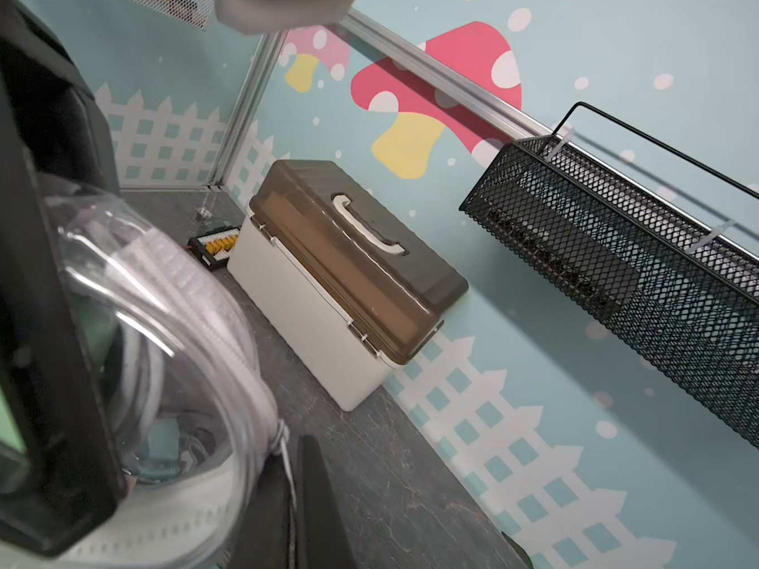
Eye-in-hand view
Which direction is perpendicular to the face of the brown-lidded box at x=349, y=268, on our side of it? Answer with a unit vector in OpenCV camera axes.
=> (-0.43, 0.21, -0.88)
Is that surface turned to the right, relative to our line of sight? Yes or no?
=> no
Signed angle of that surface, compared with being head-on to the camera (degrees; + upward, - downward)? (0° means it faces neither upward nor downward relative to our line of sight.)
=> -12
